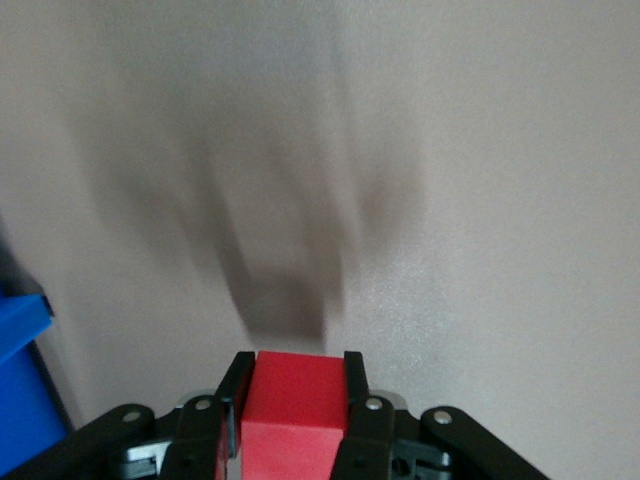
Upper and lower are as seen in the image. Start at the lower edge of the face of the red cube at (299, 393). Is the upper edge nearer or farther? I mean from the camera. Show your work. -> Normal (right, down, forward): (0.06, -0.92, -0.40)
Result: Farther.
